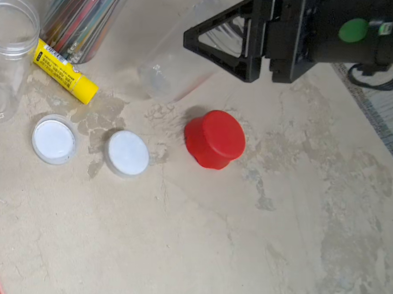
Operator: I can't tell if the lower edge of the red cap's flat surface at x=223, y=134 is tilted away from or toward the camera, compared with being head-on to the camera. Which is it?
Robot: toward
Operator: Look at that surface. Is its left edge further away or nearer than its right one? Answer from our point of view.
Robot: nearer
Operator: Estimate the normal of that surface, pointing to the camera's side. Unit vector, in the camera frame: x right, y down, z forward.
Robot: x=0.62, y=-0.41, z=-0.67
